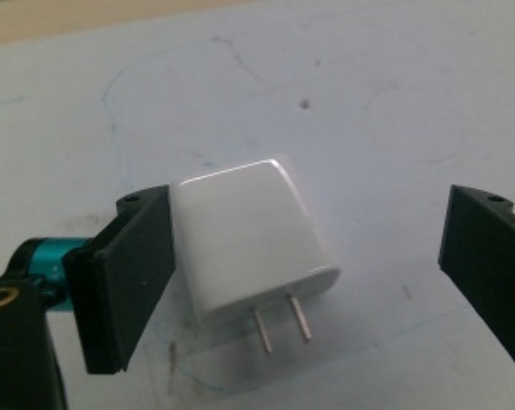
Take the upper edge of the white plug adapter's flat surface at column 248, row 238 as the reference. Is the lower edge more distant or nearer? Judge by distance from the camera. Nearer.
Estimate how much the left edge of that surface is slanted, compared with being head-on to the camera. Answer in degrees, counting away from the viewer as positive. 3
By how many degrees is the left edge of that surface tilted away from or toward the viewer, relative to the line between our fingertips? 1° toward.
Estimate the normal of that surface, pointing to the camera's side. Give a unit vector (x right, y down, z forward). (-0.03, -0.49, -0.87)
